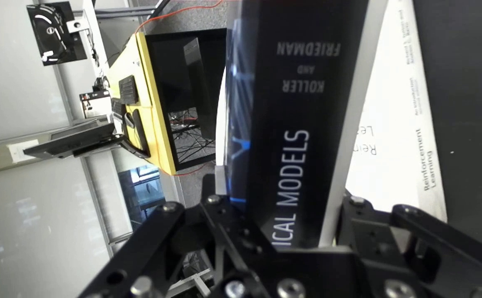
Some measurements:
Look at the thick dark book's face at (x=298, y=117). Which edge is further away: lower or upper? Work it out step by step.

Normal (right, down, forward): x=0.07, y=0.39, z=-0.92
Result: The lower edge

